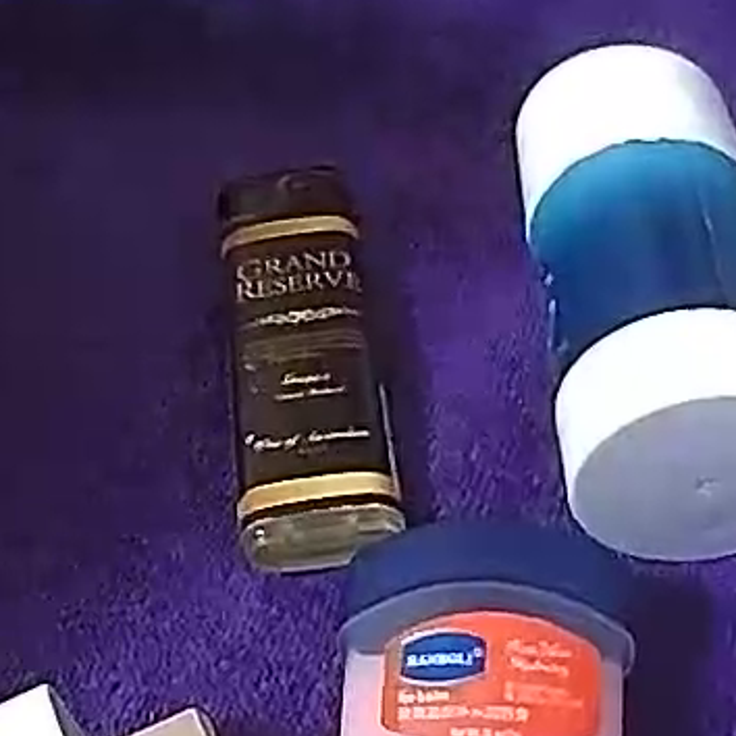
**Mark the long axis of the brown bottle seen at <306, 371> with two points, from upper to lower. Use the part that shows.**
<289, 170> and <324, 573>

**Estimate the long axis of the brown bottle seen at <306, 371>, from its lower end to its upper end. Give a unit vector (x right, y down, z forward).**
[-0.09, -0.72, 0.68]

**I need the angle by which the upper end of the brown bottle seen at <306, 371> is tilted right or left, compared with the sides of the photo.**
Left by 5 deg

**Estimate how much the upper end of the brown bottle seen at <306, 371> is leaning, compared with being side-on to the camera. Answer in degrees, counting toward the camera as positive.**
-45

